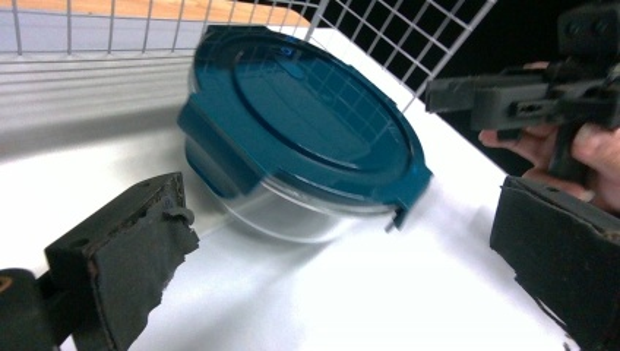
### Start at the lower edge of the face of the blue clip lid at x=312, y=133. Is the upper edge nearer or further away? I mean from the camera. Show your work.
Normal (right, down, forward): [0.43, -0.63, -0.65]
Result: further away

